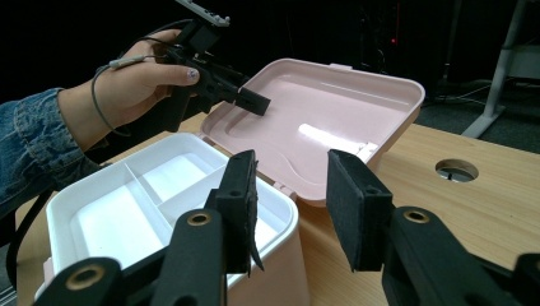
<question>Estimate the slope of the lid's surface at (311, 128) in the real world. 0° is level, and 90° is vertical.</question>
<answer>16°</answer>
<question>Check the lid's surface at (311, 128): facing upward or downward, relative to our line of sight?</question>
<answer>up</answer>
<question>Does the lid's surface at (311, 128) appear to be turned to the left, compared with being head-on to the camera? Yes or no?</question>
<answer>yes</answer>
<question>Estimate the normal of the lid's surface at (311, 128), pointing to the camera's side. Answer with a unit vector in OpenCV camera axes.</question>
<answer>[-0.27, -0.62, -0.74]</answer>
